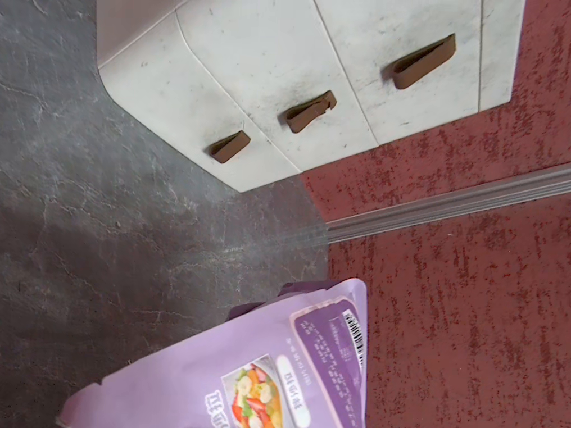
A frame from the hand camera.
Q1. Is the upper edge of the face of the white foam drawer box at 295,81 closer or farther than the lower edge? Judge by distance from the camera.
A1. Closer.

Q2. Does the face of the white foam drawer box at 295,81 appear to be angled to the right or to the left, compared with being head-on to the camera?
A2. Right.

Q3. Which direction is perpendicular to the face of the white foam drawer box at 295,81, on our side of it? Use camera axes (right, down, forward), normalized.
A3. (0.09, 0.94, -0.33)

